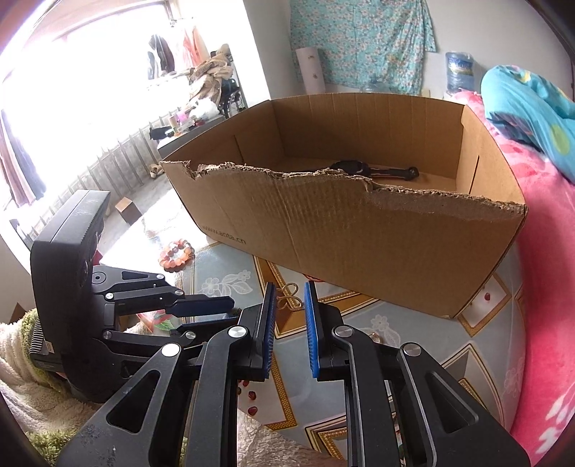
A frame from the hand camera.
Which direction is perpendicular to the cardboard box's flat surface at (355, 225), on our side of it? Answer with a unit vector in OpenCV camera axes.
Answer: (-0.51, 0.70, -0.51)
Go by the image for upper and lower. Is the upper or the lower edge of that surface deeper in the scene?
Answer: lower
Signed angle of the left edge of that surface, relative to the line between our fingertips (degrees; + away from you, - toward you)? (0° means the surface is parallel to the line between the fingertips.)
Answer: 30
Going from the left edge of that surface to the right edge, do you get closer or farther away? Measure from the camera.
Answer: closer
